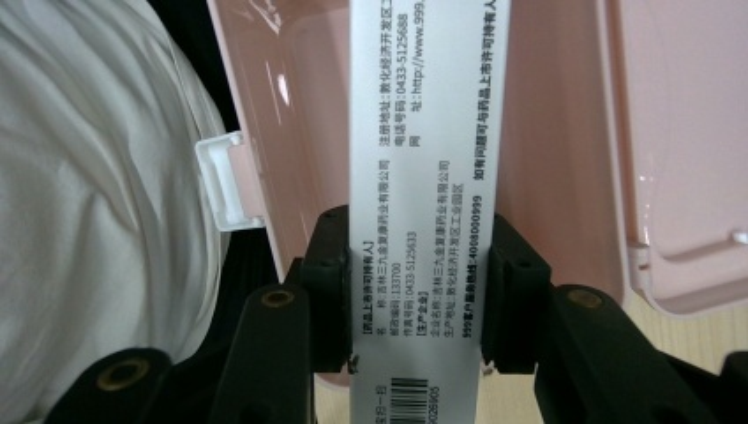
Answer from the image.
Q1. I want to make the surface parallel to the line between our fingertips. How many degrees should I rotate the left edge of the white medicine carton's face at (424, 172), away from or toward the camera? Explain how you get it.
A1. Normal (right, down, forward): x=-0.02, y=0.21, z=-0.98
Line between the fingertips: x=1.00, y=0.01, z=0.01
Result: Turn it toward the camera by 2°

